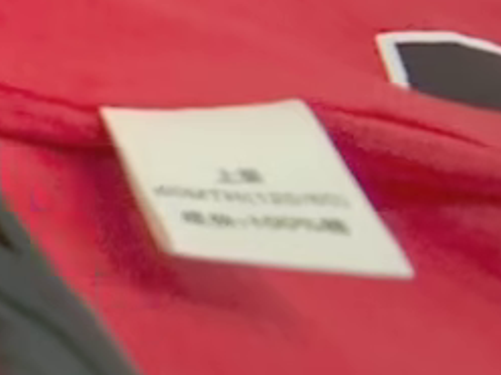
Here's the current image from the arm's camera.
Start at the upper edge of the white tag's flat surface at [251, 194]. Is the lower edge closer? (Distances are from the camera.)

Yep

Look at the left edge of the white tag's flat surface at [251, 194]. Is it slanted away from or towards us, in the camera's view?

Towards

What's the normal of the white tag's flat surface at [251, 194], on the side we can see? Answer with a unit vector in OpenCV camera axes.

(0.23, -0.74, -0.63)

